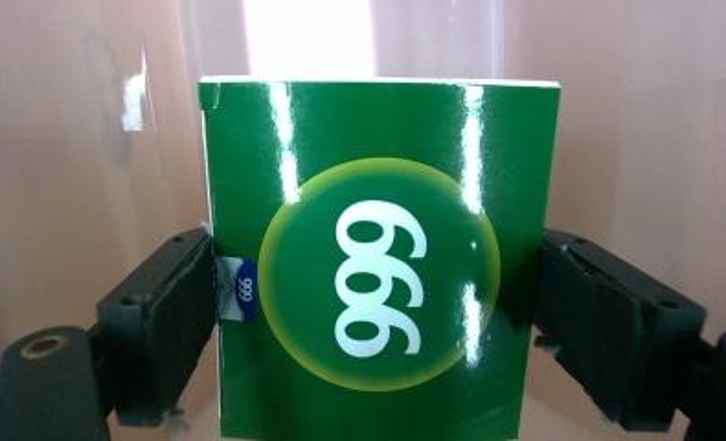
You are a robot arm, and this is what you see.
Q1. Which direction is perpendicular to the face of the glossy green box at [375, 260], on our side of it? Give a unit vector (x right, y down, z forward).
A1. (0.03, 0.18, -0.98)

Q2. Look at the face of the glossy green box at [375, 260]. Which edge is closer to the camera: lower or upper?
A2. upper

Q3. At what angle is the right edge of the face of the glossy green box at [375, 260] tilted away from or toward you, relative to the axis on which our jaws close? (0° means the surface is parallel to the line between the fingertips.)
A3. toward by 3 degrees

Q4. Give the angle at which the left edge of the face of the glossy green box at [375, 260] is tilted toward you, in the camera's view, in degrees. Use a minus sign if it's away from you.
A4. 3

